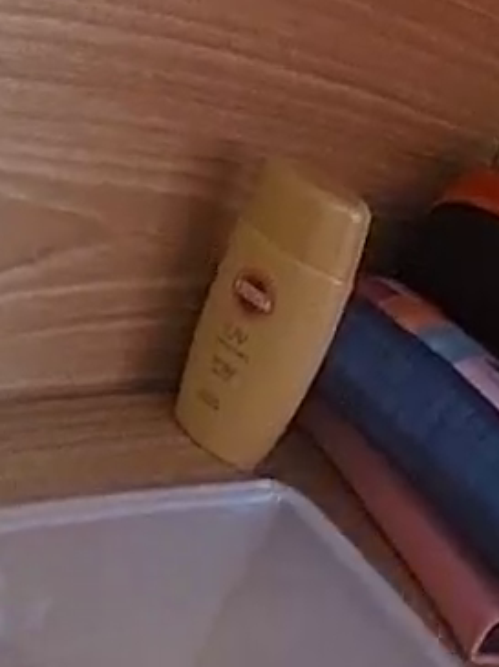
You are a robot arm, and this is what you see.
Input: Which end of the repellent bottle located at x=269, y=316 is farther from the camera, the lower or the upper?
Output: Lower.
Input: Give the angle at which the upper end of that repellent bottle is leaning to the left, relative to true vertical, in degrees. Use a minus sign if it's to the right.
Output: 1
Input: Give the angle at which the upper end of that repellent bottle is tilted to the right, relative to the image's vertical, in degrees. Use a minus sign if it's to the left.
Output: 21
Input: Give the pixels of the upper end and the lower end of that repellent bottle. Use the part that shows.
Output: x=321, y=177 and x=213, y=454
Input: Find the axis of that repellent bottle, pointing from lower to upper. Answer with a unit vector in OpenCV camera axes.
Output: x=0.36, y=-0.87, z=-0.35
